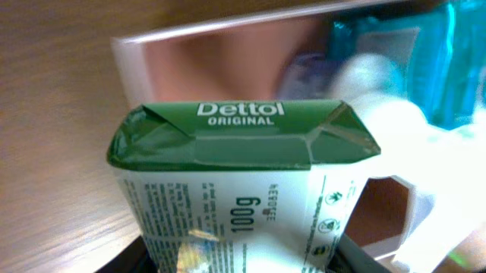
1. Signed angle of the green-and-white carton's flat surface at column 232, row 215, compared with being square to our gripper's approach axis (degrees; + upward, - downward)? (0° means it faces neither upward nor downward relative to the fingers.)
-8
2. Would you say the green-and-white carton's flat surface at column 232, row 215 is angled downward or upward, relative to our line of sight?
Down
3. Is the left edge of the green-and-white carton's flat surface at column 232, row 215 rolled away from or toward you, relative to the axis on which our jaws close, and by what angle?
Toward by 1 degree
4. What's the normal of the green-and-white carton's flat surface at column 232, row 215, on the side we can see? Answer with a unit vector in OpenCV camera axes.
x=0.01, y=0.56, z=-0.83
